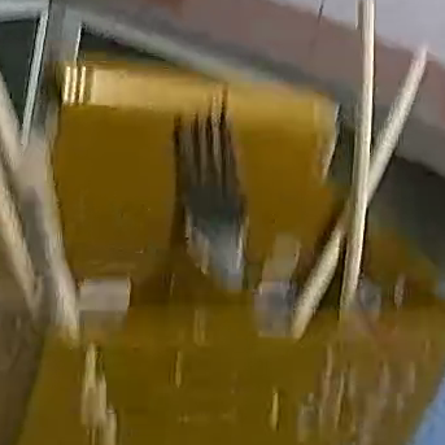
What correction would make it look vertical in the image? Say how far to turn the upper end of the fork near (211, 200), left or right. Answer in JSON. {"turn": "right", "degrees": 9}
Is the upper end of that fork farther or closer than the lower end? Closer.
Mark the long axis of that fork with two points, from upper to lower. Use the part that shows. (195, 109) and (224, 292)
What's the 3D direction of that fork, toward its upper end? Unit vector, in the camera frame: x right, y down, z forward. [-0.13, -0.89, -0.44]
